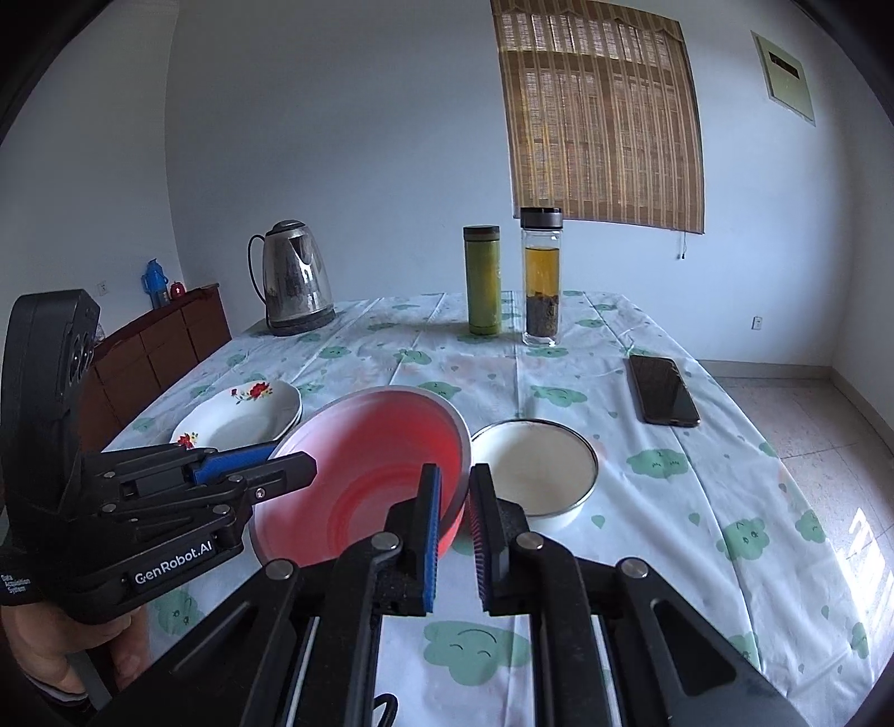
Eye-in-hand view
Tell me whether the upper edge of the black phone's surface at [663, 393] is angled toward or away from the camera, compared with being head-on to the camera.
away
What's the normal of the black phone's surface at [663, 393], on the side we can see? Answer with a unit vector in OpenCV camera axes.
[-0.09, -0.89, -0.45]
